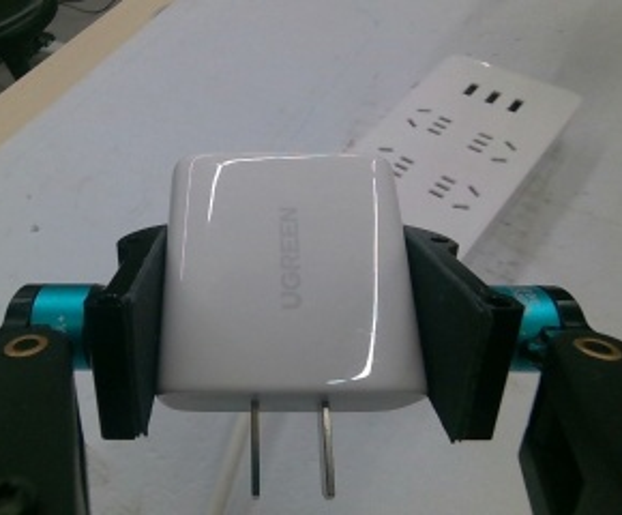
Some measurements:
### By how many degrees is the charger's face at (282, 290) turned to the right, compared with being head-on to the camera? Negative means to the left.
2

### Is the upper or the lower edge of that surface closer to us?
the lower edge

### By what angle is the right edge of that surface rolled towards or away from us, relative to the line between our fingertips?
towards us by 3°

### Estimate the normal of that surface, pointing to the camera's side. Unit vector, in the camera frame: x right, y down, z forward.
(0.09, -0.40, -0.91)

